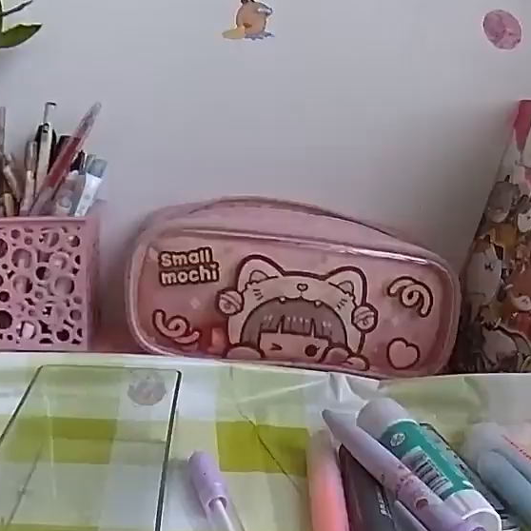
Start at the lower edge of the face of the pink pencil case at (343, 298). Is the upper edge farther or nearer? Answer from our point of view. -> nearer
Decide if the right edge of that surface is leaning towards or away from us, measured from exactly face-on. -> away
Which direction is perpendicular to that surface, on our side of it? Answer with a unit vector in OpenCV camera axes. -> x=0.17, y=0.21, z=-0.96
